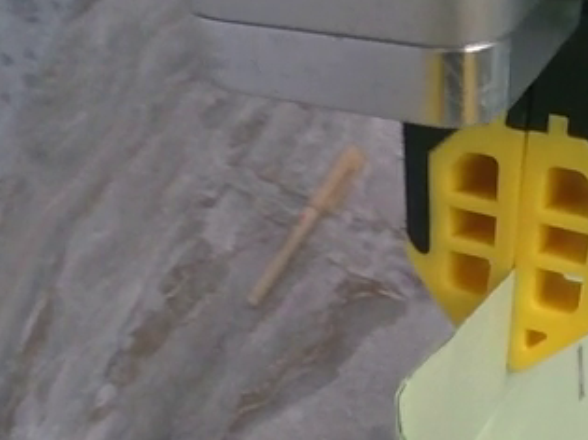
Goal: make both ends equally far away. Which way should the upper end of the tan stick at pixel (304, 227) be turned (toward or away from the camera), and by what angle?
Turn it toward the camera by 23°.
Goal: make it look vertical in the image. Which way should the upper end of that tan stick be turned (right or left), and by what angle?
Turn it left by 36°.
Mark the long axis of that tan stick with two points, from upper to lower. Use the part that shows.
(360, 150) and (250, 304)
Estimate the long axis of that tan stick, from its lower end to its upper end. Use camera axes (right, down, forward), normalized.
(0.55, -0.75, 0.38)
